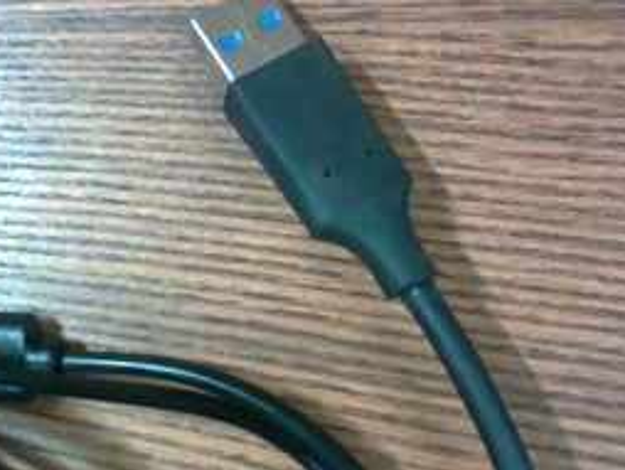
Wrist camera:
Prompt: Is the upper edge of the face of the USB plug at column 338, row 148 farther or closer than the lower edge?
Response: farther

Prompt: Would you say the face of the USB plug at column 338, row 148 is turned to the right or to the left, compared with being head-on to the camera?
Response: right

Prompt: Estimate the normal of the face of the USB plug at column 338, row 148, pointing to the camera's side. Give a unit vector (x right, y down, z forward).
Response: [0.16, -0.26, -0.95]

